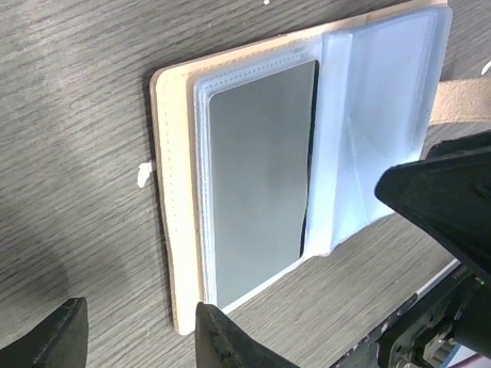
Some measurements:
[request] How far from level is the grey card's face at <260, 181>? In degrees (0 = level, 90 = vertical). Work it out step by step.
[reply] Normal (right, down, forward): x=0.69, y=0.31, z=-0.65
Up: x=0.70, y=0.31, z=-0.65
Result: 1 degree
